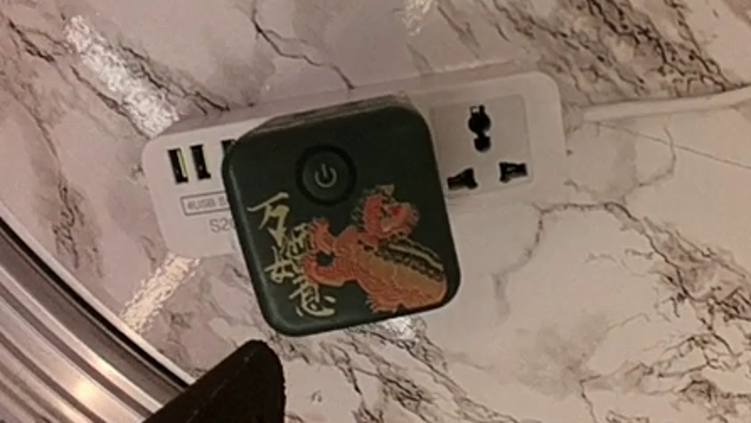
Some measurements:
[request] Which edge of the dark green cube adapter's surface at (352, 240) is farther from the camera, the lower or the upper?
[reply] the lower edge
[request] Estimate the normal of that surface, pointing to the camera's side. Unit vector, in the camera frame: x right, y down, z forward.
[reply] x=0.00, y=0.25, z=-0.97
